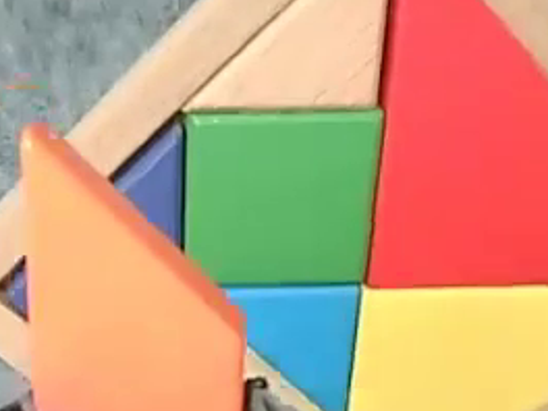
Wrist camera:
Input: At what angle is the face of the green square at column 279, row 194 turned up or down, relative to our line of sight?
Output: Down by 21°
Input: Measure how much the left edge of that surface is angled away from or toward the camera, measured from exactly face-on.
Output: Toward by 9°
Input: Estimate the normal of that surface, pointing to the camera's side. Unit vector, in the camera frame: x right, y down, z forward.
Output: [0.14, 0.37, -0.92]
